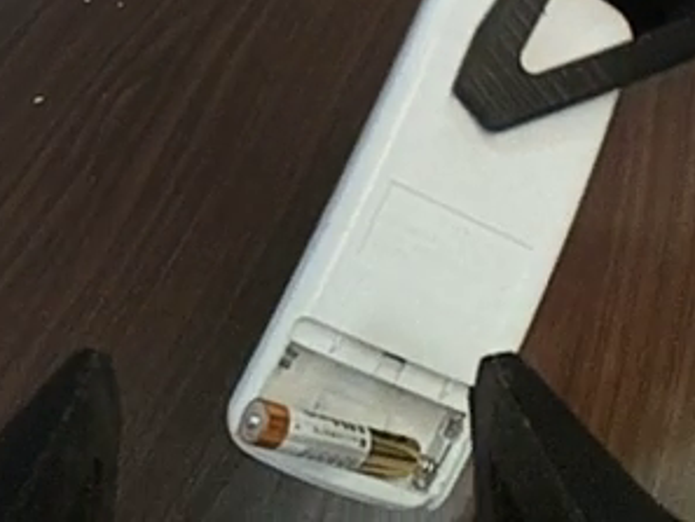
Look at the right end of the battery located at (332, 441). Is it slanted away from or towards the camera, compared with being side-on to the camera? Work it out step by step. Ends: right (423, 464); left (243, 415)
Axis, left to right (right, down, forward): x=0.87, y=0.34, z=0.37
Result: away from the camera
